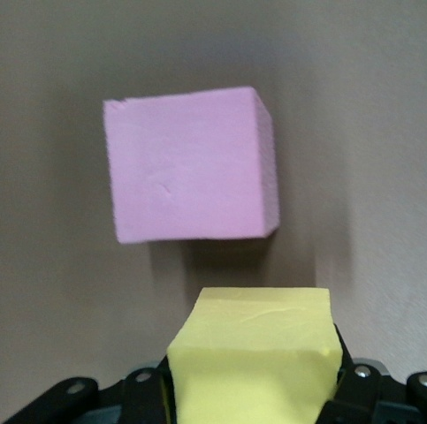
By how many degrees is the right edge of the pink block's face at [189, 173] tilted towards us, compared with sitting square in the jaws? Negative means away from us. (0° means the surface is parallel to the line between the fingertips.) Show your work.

Normal (right, down, forward): (-0.33, 0.01, -0.94)
Line between the fingertips: (0.98, -0.01, -0.20)
Result: 8

